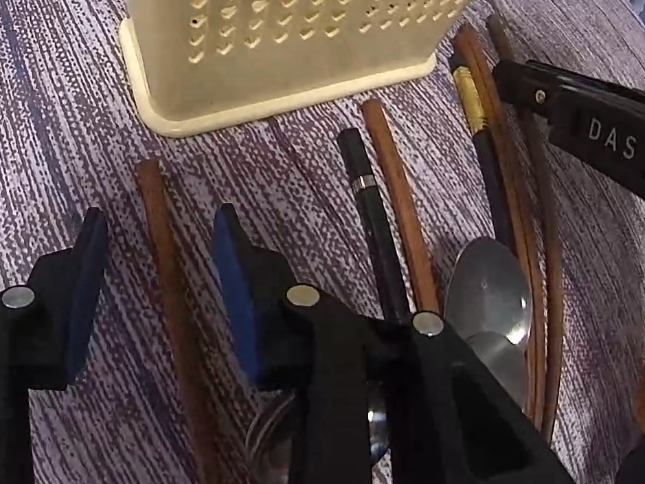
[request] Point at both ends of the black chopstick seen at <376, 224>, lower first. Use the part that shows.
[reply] <398, 322> and <347, 128>
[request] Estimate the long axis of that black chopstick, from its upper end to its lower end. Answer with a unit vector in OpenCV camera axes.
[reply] x=0.24, y=0.96, z=-0.17
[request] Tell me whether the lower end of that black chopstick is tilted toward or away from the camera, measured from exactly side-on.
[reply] Toward.
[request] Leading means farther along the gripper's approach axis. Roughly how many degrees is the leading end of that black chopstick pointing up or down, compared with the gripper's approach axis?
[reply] 43 degrees up.
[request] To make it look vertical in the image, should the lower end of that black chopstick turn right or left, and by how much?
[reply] Turn it 15 degrees left.
